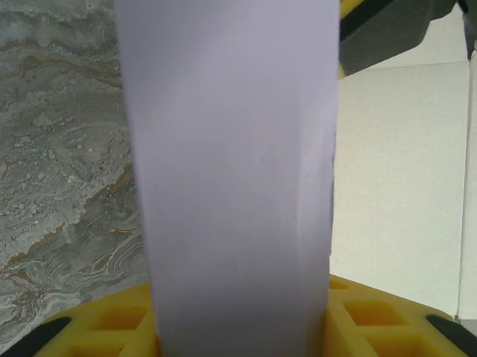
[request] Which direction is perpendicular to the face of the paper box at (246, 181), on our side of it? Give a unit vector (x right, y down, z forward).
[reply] (0.07, 0.18, -0.98)
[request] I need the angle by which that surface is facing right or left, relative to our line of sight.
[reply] right by 6 deg
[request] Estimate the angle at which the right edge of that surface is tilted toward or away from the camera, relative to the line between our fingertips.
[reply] away by 6 deg
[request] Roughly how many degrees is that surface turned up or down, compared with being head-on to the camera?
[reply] down by 11 deg
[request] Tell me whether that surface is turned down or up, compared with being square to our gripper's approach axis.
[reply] up
